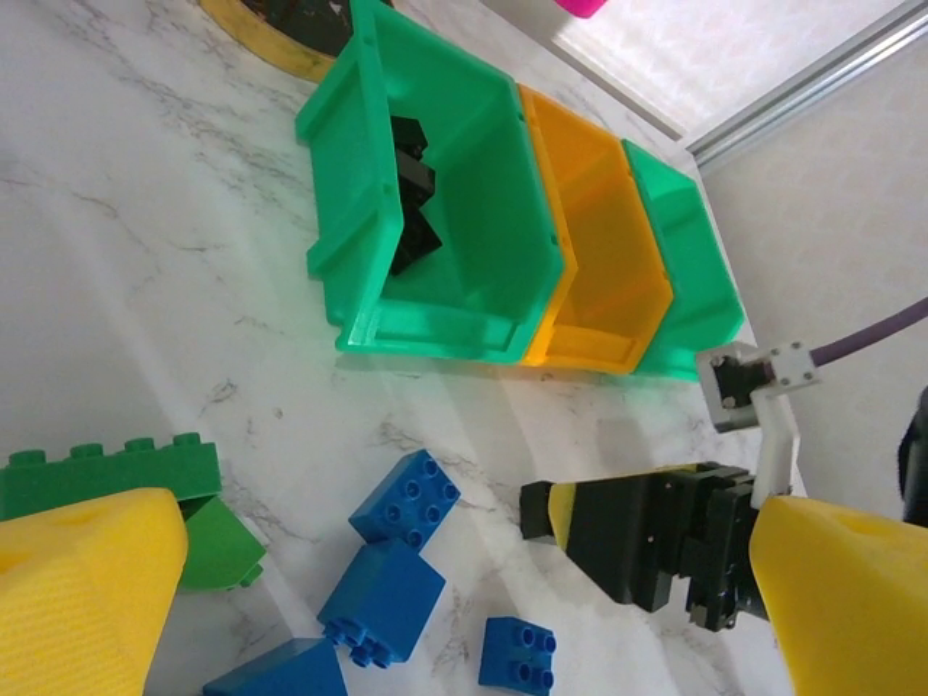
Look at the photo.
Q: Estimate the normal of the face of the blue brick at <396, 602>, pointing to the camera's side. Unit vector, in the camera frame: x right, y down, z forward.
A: [0.63, -0.37, -0.68]
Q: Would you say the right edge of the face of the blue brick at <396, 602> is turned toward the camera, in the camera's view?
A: no
